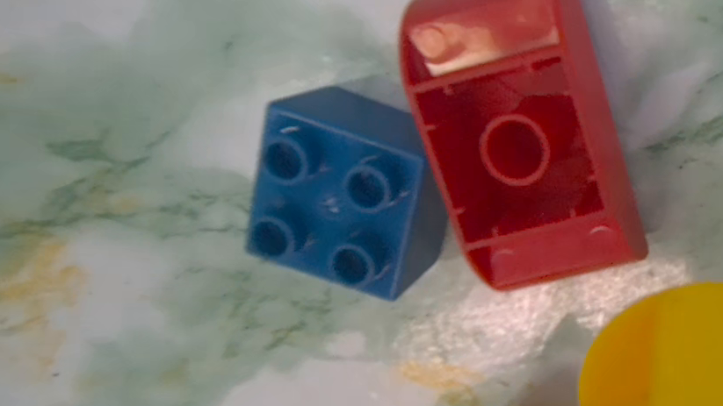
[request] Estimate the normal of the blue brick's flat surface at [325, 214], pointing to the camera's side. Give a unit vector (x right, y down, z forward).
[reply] [-0.51, 0.32, -0.80]
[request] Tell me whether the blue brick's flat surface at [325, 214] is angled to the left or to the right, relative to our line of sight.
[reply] Left.
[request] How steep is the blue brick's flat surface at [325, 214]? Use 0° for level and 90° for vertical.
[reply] 0 degrees.
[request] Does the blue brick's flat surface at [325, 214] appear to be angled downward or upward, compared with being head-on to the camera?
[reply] Down.
